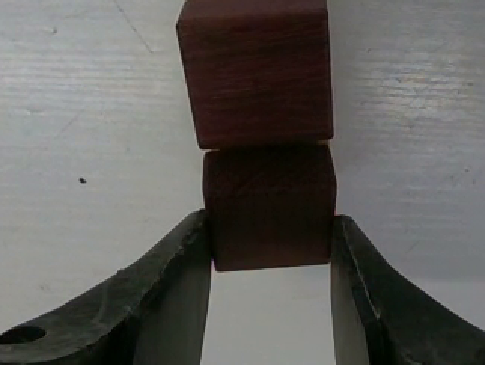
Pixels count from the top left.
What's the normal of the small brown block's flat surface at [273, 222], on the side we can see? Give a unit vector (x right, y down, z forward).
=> x=-0.02, y=0.61, z=-0.79
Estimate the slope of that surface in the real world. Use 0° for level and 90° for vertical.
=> 2°.
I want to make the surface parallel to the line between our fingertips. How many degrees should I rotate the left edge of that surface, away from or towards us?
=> Turn it away from us by 3°.
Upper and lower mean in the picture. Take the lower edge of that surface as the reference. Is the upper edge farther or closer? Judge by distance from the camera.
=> Closer.
